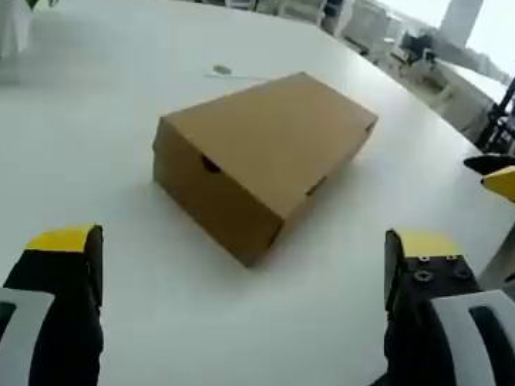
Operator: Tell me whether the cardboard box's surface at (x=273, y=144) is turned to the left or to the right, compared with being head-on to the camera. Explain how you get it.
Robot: Normal (right, down, forward): [0.31, -0.65, -0.69]
Result: To the right
